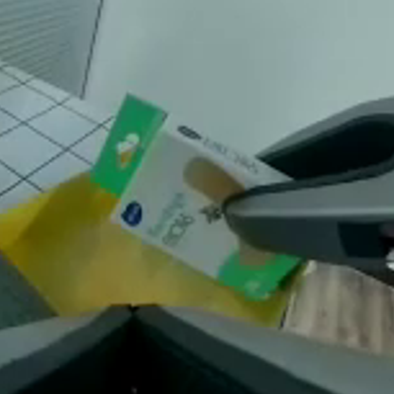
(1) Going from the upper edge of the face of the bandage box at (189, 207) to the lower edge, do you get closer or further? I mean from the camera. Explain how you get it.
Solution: Normal (right, down, forward): x=-0.14, y=0.54, z=-0.83
Result: Further.
